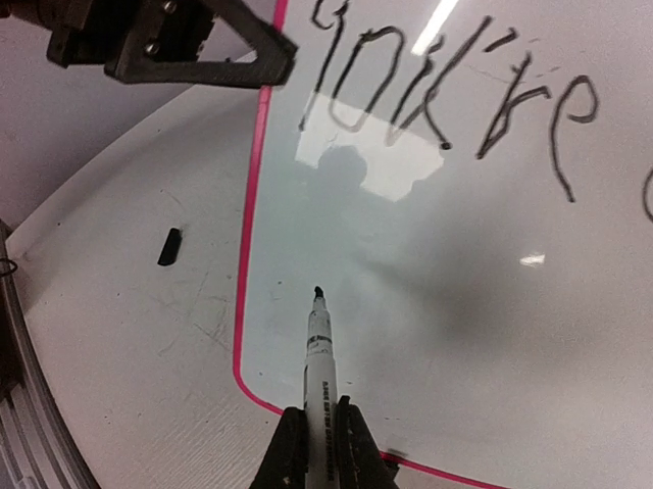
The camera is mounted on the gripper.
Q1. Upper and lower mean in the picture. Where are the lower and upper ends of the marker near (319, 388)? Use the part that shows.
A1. (322, 488) and (317, 287)

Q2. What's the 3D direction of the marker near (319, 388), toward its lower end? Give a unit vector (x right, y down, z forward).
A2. x=0.03, y=0.47, z=-0.88

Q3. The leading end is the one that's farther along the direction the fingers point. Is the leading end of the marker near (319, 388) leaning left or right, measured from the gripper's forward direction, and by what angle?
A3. Left by 1°

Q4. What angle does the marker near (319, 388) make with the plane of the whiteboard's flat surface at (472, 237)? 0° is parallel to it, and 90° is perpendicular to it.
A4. 66°

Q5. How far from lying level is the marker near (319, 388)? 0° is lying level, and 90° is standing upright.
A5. 30°

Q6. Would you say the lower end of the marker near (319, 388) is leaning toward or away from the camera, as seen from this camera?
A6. Toward

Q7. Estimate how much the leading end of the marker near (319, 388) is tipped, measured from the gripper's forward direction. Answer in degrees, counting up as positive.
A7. 2

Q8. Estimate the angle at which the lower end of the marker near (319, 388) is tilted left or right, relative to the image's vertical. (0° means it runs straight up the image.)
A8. Right by 1°

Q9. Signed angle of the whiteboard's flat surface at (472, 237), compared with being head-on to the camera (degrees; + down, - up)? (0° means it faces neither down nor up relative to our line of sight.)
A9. 18

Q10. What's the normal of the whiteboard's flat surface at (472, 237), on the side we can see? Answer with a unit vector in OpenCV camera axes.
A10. x=-0.36, y=0.33, z=-0.87

